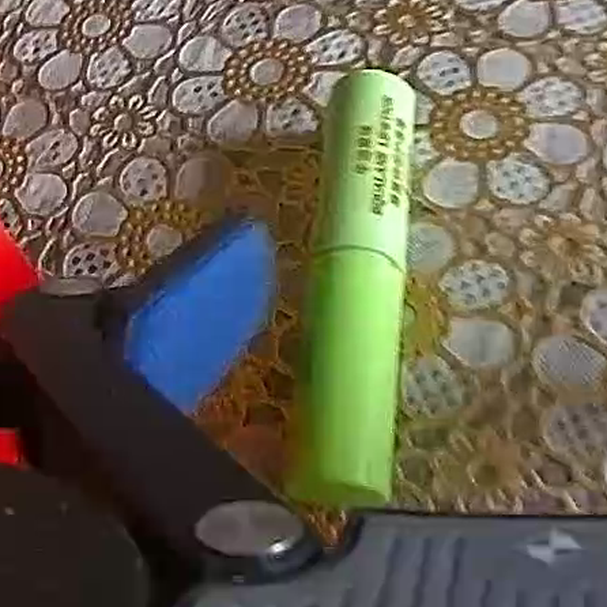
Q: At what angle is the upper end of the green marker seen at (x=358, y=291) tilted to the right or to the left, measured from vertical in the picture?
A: To the right by 3 degrees.
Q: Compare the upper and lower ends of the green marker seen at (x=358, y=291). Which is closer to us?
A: The lower end.
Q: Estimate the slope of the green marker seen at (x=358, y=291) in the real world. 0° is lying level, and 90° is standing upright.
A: 2 degrees.
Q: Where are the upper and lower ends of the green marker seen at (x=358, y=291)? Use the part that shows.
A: (x=374, y=69) and (x=347, y=512)
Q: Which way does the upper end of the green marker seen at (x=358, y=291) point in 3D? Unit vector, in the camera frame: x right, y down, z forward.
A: [0.09, -0.89, 0.44]
